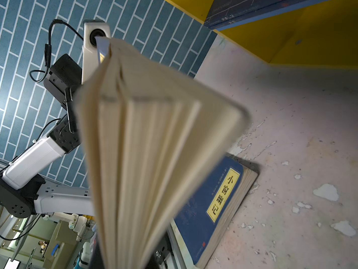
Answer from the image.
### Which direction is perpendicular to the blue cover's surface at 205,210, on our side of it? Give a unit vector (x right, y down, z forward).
(-0.83, -0.40, -0.38)

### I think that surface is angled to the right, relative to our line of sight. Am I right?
No

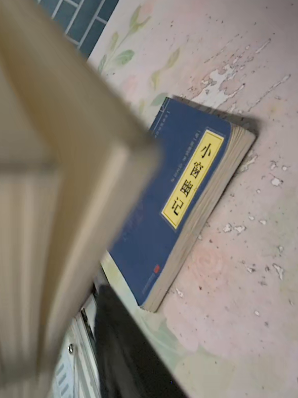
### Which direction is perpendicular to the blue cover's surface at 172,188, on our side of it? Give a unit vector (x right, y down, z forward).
(-0.76, -0.30, -0.58)

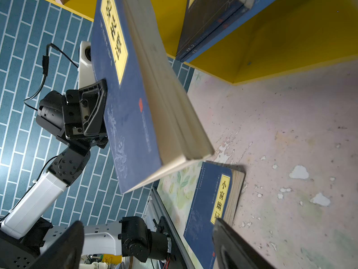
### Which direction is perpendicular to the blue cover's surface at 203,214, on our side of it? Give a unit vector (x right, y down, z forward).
(-0.91, -0.29, -0.30)

